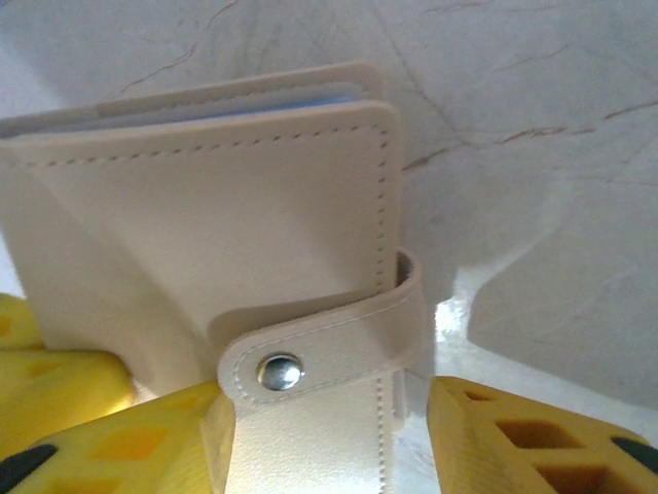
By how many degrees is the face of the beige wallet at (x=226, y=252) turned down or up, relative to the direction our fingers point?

3° down

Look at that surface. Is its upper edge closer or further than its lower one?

closer

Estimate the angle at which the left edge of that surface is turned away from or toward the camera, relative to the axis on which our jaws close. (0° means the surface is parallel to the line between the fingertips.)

1° toward the camera

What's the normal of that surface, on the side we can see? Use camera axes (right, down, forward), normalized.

[0.03, 0.49, -0.87]

